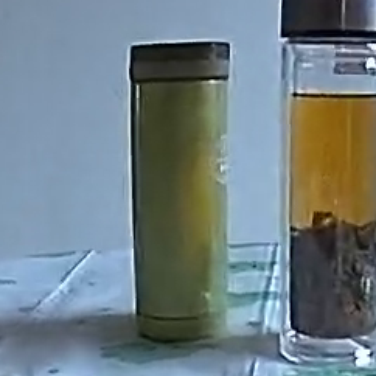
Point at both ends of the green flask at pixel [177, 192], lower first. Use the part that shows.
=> [180, 344] and [177, 42]
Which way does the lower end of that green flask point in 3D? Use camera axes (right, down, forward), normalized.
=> x=0.02, y=0.99, z=0.11
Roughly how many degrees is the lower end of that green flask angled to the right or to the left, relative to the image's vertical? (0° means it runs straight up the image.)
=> right by 1°
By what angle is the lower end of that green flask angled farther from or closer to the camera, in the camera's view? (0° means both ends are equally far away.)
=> farther by 6°
